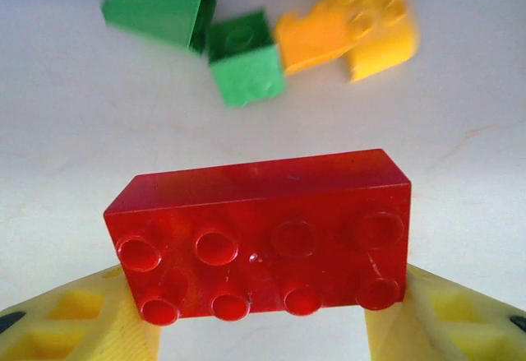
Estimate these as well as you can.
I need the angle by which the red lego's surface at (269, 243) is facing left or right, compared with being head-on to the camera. right by 1°
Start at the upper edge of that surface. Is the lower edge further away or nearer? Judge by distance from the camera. further away
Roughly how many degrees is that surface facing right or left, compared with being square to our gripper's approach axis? 0°
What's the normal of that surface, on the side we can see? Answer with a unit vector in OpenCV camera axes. x=0.00, y=0.38, z=-0.92
